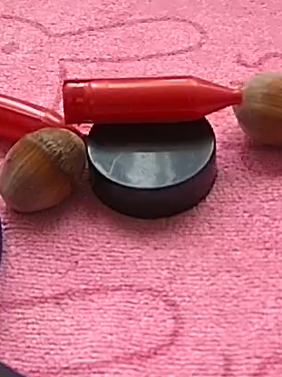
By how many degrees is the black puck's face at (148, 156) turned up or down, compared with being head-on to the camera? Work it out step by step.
Normal (right, down, forward): (0.00, -0.61, -0.80)
Result: up by 40°
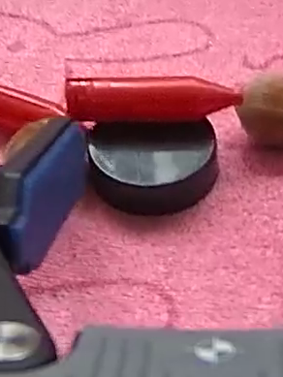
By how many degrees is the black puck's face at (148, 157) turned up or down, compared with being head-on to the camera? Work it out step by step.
Normal (right, down, forward): (-0.01, -0.63, -0.78)
Result: up by 41°
